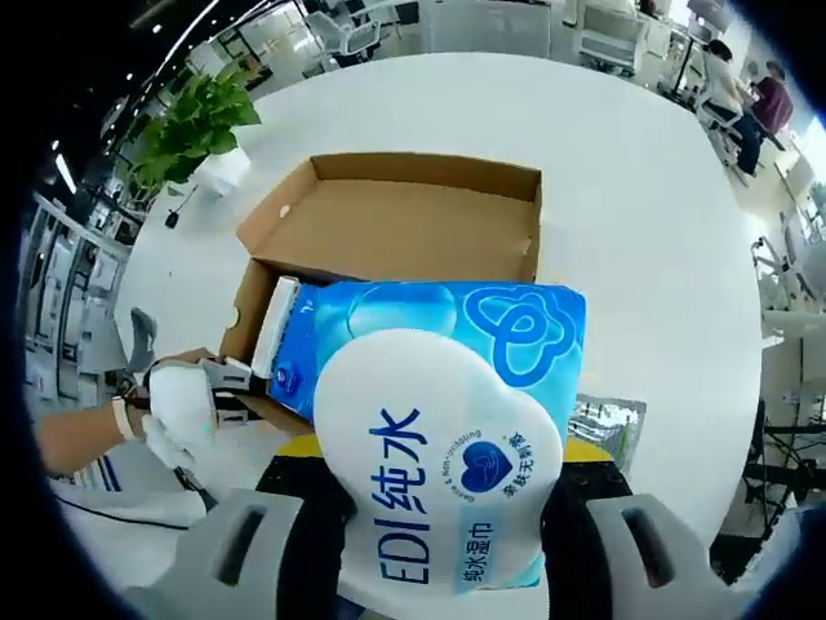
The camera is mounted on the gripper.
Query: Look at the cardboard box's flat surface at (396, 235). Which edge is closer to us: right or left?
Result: right
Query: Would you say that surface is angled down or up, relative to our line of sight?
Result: up
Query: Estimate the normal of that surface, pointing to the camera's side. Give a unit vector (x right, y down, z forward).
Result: (-0.14, -0.51, -0.85)
